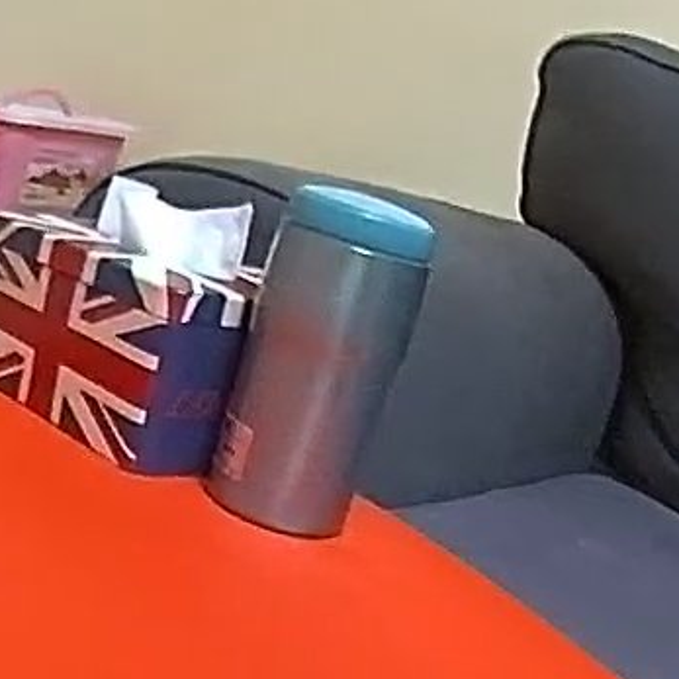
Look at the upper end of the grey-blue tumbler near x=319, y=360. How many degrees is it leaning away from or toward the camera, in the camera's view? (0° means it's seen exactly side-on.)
12° toward
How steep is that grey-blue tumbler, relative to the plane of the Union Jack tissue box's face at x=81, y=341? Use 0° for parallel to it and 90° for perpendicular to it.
1°
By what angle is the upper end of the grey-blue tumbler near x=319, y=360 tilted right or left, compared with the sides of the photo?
17° right
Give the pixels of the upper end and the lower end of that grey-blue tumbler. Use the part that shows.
x=368, y=195 and x=268, y=527
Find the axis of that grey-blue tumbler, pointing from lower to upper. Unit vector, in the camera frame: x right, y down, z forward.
[0.29, -0.94, -0.18]
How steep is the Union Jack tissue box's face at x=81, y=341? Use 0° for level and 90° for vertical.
89°
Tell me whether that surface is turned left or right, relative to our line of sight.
left
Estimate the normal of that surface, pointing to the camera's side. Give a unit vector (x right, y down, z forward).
[-0.69, -0.07, -0.72]
